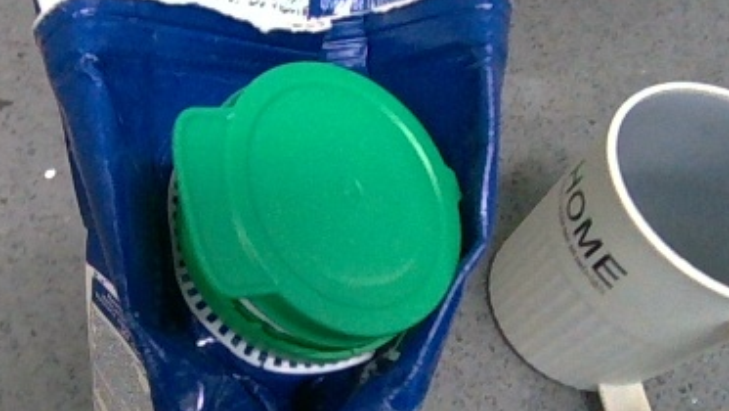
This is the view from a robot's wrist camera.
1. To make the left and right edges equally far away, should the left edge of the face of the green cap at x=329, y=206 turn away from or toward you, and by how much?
Turn it 28 degrees away from me
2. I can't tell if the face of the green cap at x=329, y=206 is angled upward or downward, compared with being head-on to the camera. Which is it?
Upward
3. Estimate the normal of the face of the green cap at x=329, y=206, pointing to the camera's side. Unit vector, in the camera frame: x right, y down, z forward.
(0.47, -0.36, -0.80)
